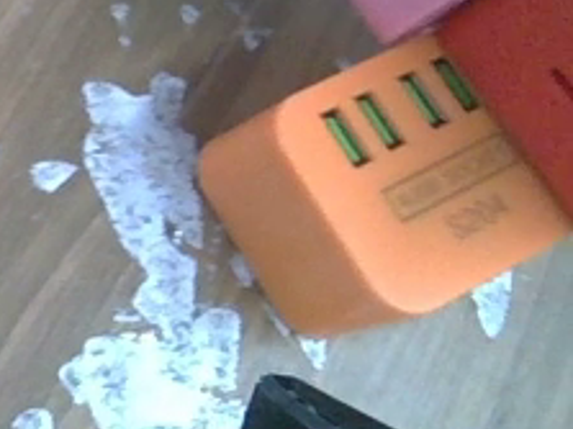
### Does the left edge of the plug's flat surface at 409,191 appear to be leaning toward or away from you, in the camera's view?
toward

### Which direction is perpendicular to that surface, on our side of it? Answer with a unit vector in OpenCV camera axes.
(0.46, -0.25, -0.85)

